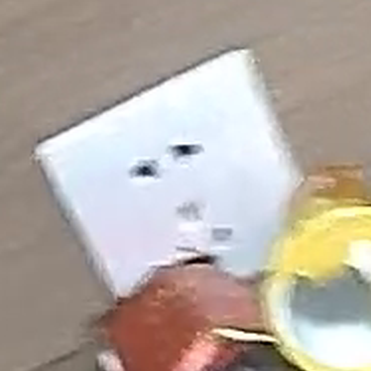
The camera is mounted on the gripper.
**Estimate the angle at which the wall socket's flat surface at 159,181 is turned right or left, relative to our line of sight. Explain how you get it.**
Normal (right, down, forward): (-0.03, 0.37, -0.93)
Result: Left by 3 deg

